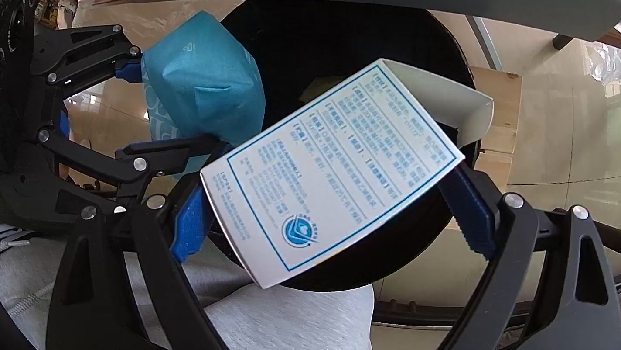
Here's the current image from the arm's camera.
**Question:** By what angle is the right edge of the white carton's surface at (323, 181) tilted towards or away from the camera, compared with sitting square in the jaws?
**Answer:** 5 degrees towards the camera

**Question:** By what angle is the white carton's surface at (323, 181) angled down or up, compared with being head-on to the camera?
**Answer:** 7 degrees up

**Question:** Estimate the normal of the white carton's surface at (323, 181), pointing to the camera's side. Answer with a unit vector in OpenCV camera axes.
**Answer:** (-0.17, -0.14, -0.97)

